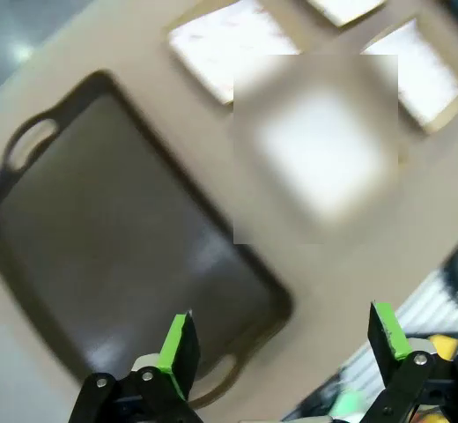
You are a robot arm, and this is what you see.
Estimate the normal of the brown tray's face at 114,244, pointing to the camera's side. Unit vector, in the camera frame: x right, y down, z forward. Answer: (-0.04, -0.07, -1.00)
